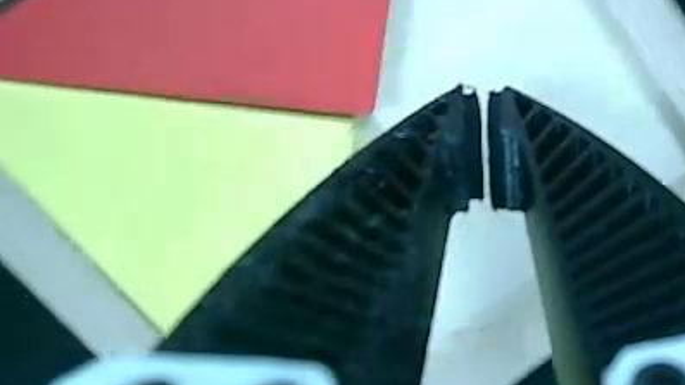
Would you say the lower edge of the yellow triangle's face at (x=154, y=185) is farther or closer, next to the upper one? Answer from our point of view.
farther
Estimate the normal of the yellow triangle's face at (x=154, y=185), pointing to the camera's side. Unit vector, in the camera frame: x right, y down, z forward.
(-0.02, 0.39, -0.92)
